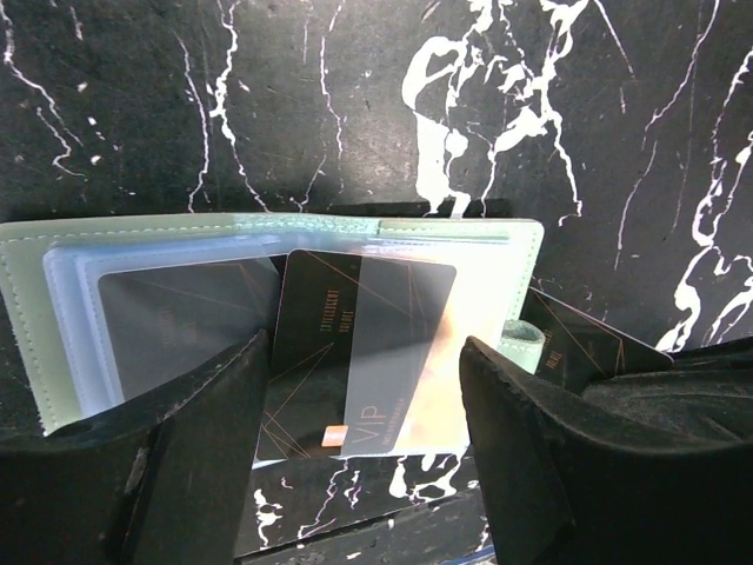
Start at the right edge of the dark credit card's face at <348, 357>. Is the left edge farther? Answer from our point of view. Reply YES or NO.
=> NO
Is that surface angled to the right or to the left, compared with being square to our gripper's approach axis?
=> Right
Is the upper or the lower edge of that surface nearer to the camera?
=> Upper
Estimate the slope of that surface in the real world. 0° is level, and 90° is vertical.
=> 4°
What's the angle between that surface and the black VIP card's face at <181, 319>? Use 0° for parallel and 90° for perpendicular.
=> 7°
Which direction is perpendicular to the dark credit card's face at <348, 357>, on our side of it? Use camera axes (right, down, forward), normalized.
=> (0.27, 0.47, -0.84)
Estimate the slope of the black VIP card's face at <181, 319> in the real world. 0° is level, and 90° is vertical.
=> 5°
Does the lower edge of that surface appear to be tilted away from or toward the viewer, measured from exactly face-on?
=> Away
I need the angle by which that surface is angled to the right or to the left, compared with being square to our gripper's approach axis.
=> Right by 23°
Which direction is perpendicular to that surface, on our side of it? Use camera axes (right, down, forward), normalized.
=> (0.37, 0.41, -0.83)
